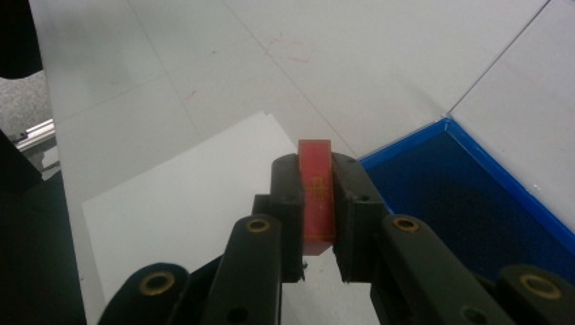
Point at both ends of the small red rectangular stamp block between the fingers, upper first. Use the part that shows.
314,139 and 321,255
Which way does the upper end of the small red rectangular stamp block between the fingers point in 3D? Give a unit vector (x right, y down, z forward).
x=-0.01, y=-0.89, z=0.46
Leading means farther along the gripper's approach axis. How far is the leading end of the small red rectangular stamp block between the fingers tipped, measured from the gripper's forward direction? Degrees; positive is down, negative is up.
-45
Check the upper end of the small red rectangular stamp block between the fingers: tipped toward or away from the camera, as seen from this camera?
Away.
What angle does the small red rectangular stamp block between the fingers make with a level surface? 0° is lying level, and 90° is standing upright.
3 deg.
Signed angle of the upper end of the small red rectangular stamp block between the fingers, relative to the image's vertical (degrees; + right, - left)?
-4
